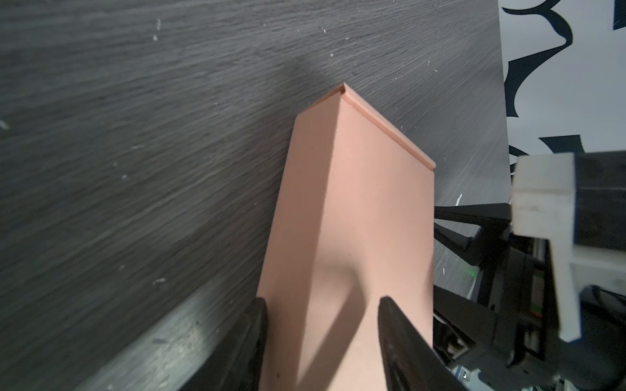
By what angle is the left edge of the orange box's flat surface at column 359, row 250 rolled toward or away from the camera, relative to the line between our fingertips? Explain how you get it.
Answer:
Normal (right, down, forward): [0.60, -0.10, -0.80]
Line between the fingertips: [1.00, 0.00, -0.03]
Result: 38° toward
